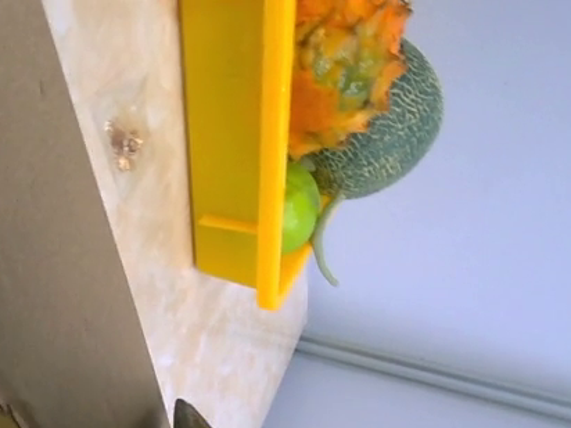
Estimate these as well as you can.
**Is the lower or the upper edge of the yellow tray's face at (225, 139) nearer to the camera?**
The upper edge.

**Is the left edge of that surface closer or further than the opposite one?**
Further.

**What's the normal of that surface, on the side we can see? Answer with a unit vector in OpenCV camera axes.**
x=-0.49, y=0.41, z=-0.77

